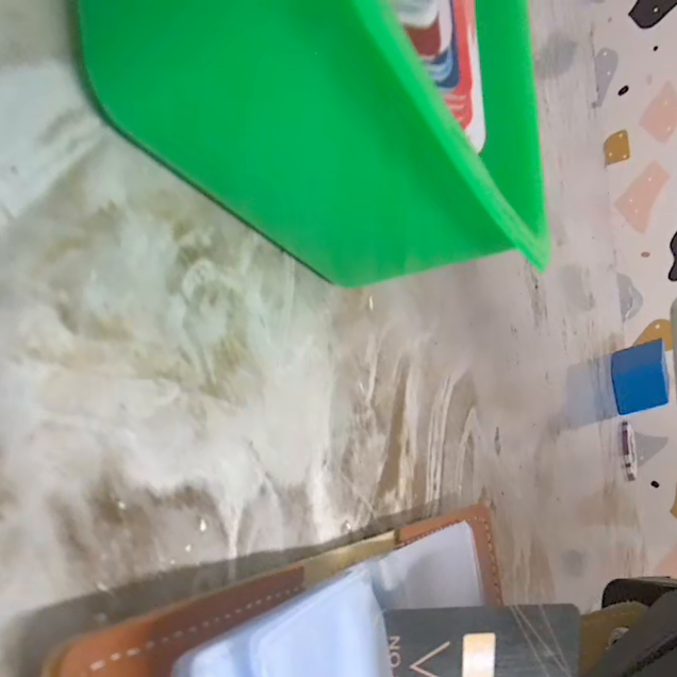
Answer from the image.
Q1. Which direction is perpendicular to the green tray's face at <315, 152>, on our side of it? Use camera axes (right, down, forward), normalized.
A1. (-0.05, 0.95, -0.29)

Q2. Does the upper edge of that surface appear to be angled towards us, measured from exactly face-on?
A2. Yes

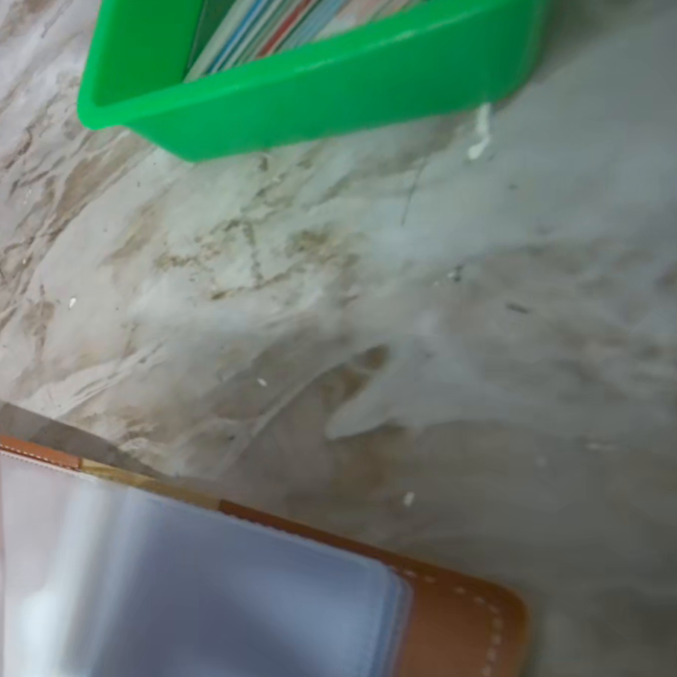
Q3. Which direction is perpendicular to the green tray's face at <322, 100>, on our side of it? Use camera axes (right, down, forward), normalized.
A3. (-0.14, 0.99, -0.02)

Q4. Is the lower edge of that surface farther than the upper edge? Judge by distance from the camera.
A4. Yes

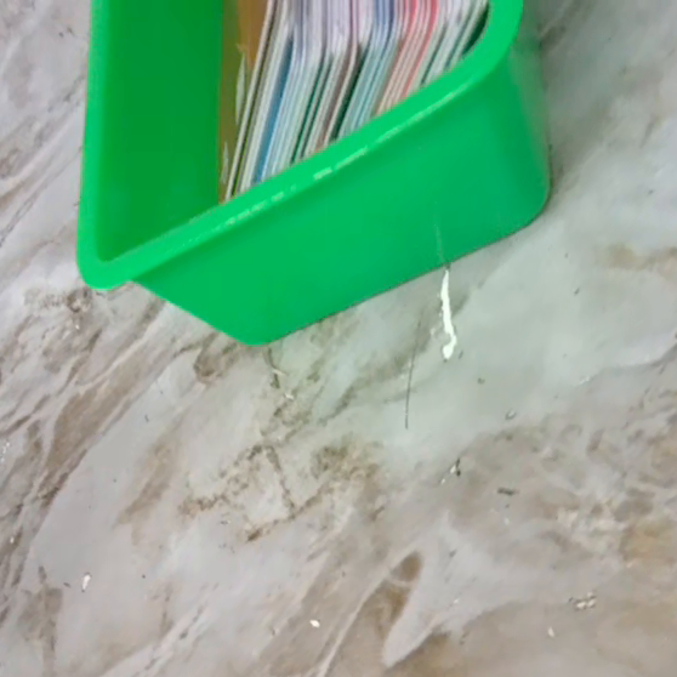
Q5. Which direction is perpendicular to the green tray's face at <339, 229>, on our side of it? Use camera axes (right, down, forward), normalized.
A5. (0.12, 0.90, -0.42)

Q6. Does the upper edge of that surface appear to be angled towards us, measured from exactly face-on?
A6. Yes

